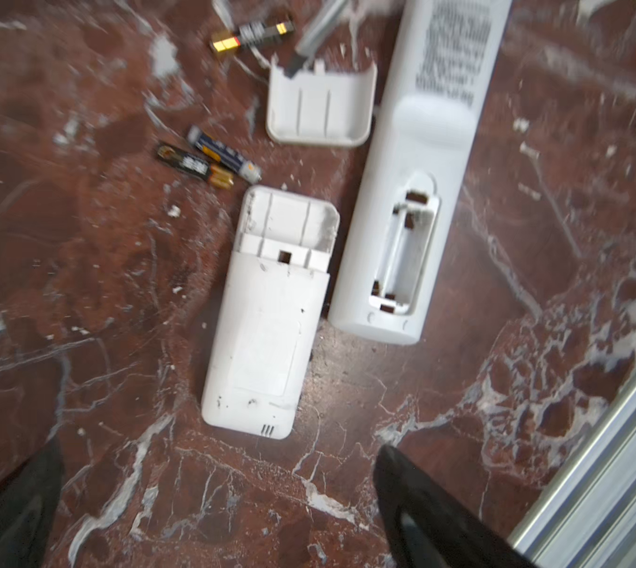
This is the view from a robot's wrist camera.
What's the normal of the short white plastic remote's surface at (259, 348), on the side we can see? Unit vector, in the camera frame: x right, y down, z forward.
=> x=0.32, y=0.11, z=-0.94
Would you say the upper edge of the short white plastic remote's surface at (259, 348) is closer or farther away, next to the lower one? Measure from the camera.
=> Closer
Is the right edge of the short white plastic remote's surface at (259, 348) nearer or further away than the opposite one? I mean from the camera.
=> Further away
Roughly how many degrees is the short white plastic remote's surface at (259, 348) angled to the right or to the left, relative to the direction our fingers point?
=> 0°
